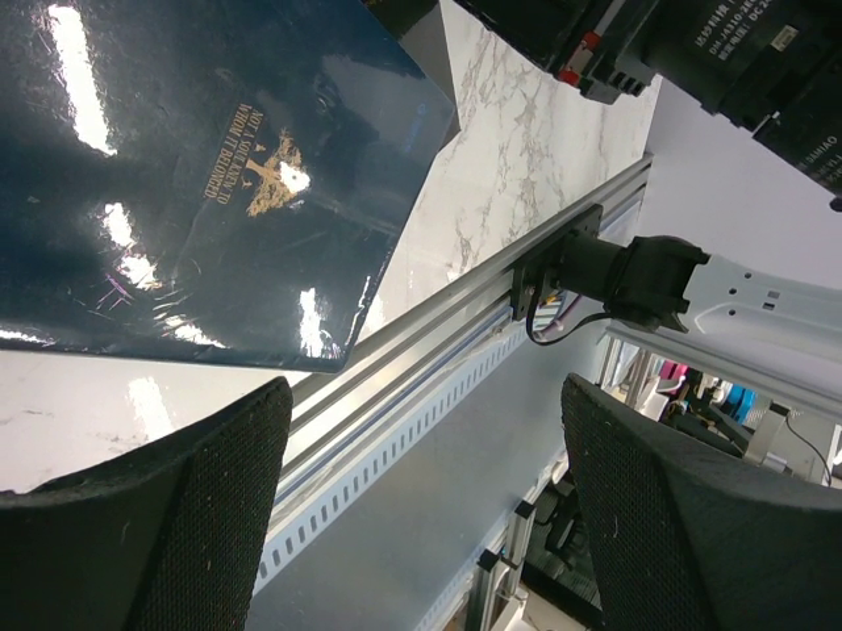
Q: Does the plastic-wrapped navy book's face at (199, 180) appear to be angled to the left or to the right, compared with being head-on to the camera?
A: to the right
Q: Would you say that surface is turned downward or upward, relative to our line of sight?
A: downward
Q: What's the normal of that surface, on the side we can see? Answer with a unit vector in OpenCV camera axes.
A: x=0.77, y=0.38, z=-0.51
